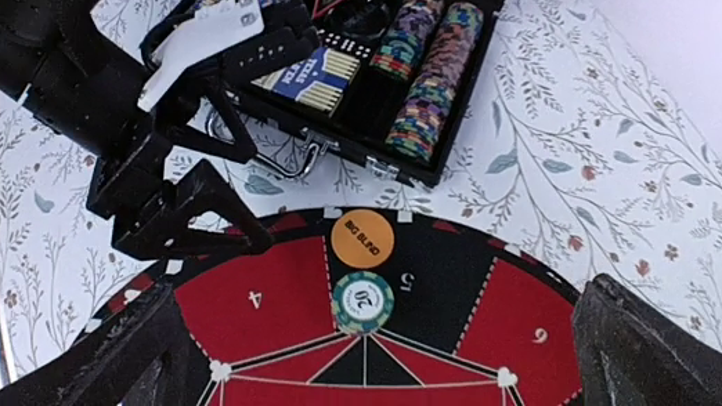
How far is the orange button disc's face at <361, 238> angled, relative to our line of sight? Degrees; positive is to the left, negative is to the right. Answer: -4
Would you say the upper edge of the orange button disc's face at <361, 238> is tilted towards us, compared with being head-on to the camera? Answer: No.
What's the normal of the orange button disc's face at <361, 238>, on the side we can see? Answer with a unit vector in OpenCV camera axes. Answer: (0.07, -0.35, -0.93)
